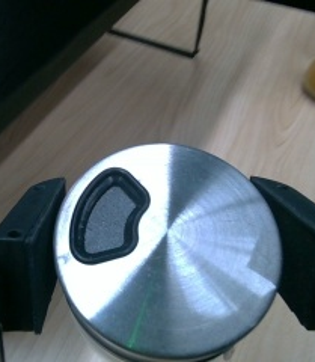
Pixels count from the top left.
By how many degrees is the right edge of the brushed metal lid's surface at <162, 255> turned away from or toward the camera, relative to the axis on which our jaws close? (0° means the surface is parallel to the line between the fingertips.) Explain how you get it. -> Normal (right, down, forward): [0.09, -0.55, -0.83]
Line between the fingertips: [0.99, 0.01, 0.11]
Result: 0 deg
